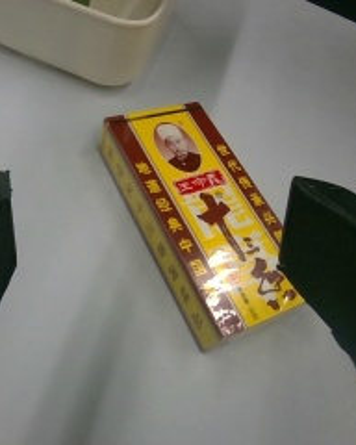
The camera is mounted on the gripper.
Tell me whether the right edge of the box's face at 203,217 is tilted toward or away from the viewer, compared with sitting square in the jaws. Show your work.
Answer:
Normal (right, down, forward): [0.32, -0.52, -0.80]
Line between the fingertips: [0.99, 0.00, 0.13]
Result: away
